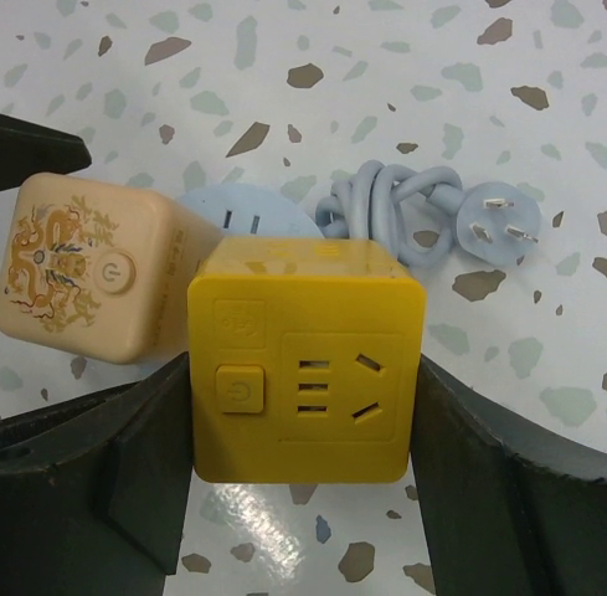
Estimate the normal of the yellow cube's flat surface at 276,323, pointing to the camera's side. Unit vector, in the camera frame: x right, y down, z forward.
(0.04, 0.21, -0.98)

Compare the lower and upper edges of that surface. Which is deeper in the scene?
the lower edge

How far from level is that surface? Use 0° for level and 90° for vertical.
24 degrees

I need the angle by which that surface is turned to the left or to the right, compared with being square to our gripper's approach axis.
to the right by 4 degrees

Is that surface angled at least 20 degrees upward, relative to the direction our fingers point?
yes

